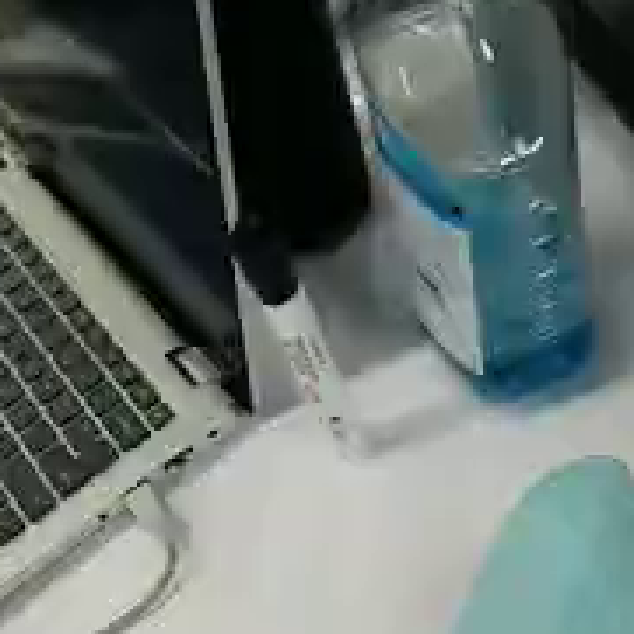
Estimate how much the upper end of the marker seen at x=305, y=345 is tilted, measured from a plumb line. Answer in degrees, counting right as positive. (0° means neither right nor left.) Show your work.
Ends: upper x=245, y=221; lower x=358, y=457
Axis, lower to upper (right, down, forward): (-0.32, -0.70, -0.63)
Up: (-0.28, -0.69, -0.66)
Result: -2
